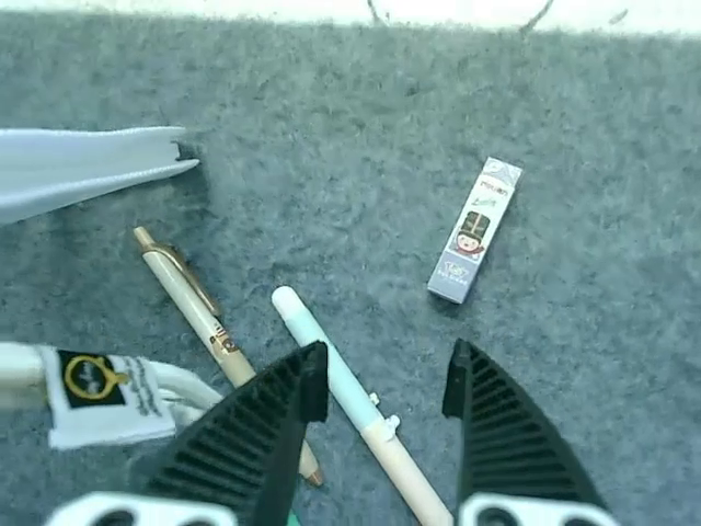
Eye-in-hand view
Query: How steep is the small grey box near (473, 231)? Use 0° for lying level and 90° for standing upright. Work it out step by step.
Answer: Ends: upper (505, 162); lower (443, 298)
Axis, lower to upper (right, down, forward): [0.42, -0.91, 0.03]
Up: [-0.19, -0.12, -0.98]
Result: 0 degrees.
